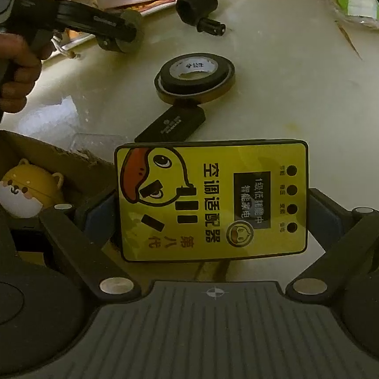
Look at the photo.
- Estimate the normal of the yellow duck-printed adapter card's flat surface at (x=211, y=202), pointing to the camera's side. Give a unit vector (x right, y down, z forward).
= (0.01, 0.02, -1.00)
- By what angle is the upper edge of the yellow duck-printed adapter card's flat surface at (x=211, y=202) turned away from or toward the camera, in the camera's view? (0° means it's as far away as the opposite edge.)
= 3° toward.
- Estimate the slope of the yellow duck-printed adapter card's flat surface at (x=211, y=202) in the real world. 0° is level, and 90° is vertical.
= 32°.
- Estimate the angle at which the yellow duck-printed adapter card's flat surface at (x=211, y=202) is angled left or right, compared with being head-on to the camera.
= 5° right.
